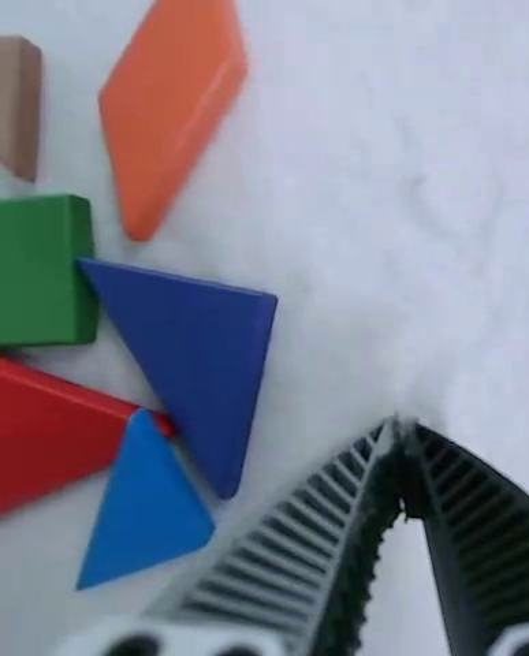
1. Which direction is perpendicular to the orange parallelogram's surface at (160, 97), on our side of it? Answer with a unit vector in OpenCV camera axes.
[-0.40, -0.05, -0.91]
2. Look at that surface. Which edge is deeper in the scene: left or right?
Left
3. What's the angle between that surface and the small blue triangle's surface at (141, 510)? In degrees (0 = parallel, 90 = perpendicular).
8°
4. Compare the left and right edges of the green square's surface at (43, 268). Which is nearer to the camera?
Right
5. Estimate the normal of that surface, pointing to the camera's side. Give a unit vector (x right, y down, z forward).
[-0.39, -0.04, -0.92]
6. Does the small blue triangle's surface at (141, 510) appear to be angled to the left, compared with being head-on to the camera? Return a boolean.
True
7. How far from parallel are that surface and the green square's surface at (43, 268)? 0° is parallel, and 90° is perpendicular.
7°
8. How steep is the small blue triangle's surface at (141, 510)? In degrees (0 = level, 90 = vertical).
7°
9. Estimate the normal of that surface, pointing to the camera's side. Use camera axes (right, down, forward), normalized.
[-0.33, 0.07, -0.94]
